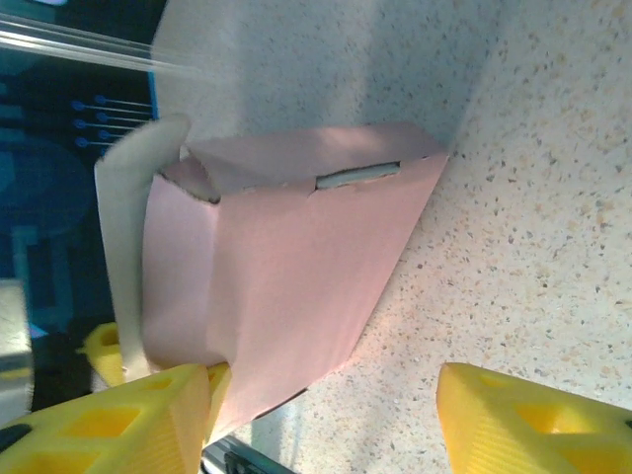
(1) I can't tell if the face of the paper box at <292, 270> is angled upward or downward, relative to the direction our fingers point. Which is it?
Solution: Down.
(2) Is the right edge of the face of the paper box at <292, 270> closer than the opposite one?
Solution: Nope.
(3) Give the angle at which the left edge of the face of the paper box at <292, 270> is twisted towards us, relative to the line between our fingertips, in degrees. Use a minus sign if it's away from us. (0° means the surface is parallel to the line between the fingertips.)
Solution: 39
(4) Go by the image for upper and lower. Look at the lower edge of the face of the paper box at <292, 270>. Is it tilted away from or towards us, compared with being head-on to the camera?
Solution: Away.
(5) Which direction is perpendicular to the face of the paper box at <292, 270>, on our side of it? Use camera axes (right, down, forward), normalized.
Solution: [0.63, 0.57, -0.53]
